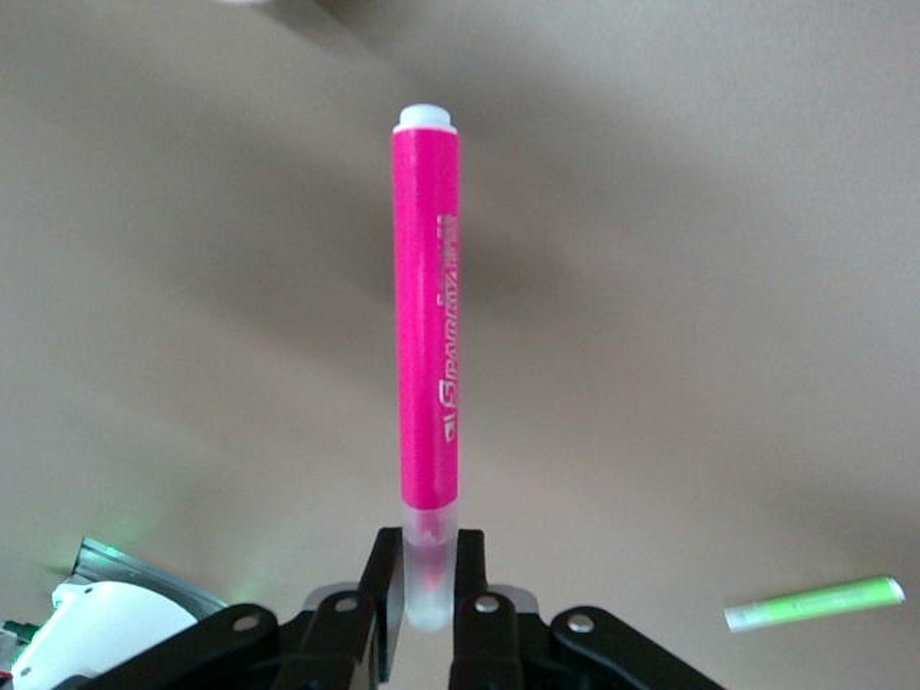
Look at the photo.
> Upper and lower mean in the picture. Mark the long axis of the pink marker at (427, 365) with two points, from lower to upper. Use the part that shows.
(432, 630) and (422, 105)
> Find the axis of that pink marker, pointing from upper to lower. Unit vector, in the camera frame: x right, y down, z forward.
(0.00, 0.97, 0.25)
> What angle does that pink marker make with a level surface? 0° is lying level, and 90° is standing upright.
18°
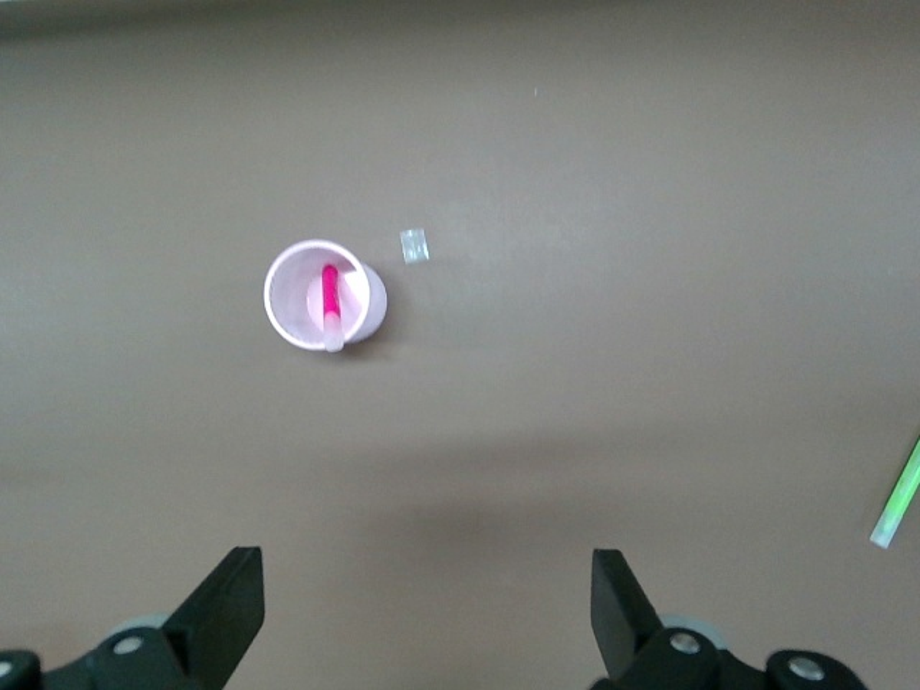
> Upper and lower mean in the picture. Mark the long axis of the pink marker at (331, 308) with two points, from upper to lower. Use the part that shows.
(328, 265) and (334, 351)
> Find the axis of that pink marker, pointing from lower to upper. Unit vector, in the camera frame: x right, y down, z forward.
(-0.21, -0.64, 0.74)
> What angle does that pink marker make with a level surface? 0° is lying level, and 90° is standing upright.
50°
